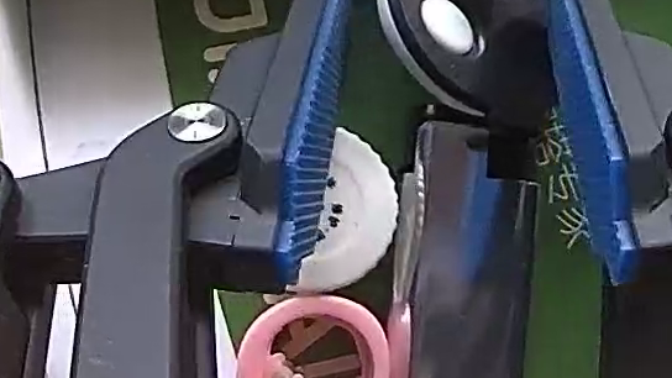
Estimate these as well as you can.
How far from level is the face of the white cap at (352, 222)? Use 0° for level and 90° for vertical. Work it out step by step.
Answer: Normal (right, down, forward): (0.10, -0.04, -0.99)
Up: (0.03, -0.10, -0.99)
Result: 5°
